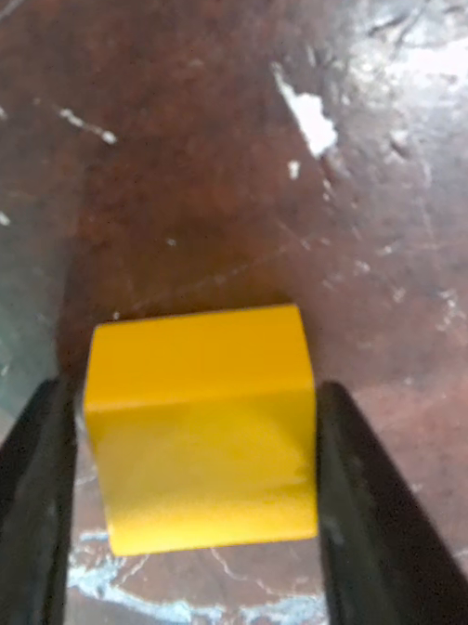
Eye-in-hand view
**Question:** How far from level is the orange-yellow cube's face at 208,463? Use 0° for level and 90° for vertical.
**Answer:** 6 degrees

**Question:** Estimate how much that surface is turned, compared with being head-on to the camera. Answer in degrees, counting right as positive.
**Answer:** 2

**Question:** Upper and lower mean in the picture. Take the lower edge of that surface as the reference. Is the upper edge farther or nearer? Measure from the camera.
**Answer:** nearer

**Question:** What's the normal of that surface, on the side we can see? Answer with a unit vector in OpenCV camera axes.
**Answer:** x=0.06, y=0.62, z=-0.78

